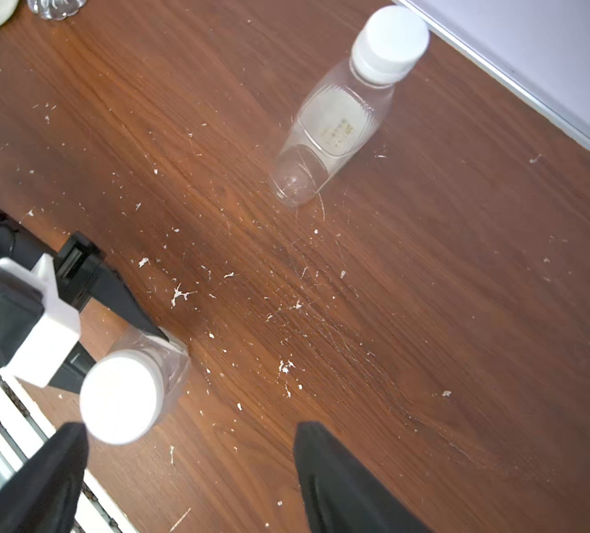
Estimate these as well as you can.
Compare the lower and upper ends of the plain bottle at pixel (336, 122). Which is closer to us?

the upper end

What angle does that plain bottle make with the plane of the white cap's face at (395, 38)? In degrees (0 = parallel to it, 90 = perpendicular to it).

72 degrees

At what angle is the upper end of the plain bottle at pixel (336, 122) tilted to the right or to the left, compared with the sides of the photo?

37 degrees to the right

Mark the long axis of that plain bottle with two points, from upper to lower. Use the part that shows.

(417, 14) and (278, 199)

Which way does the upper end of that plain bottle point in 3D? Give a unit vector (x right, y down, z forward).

(0.40, -0.28, -0.87)

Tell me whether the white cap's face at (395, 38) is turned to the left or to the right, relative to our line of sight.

to the right

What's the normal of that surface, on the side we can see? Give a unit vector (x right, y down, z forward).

(0.21, -0.06, -0.98)

